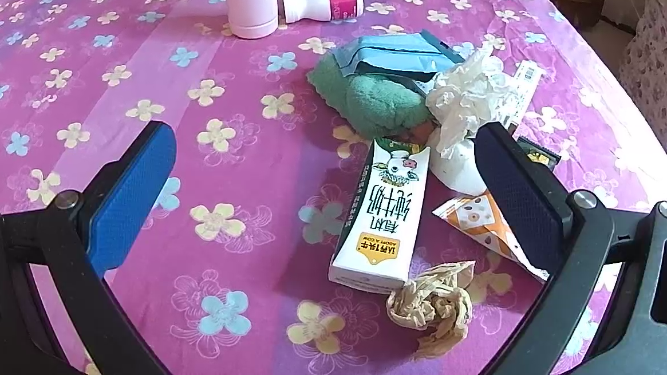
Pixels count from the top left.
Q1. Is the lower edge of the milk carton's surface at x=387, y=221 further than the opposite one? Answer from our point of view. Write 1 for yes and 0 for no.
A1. 0

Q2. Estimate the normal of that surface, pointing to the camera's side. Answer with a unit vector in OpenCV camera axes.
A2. (0.05, -0.55, -0.83)

